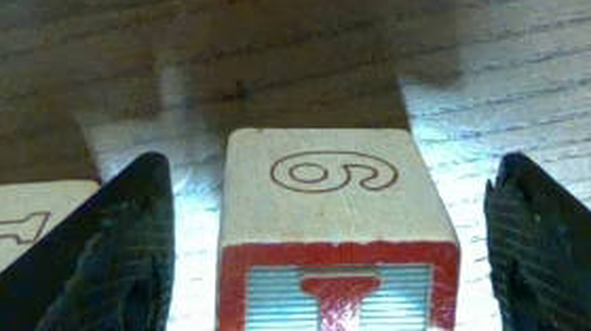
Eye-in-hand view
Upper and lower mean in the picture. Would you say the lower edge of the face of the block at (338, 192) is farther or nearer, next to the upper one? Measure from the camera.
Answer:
Nearer.
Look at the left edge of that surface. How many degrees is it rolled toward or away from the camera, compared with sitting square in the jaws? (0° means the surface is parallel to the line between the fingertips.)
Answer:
Toward by 1°.
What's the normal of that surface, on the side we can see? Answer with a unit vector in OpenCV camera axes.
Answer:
(0.01, -0.86, -0.51)
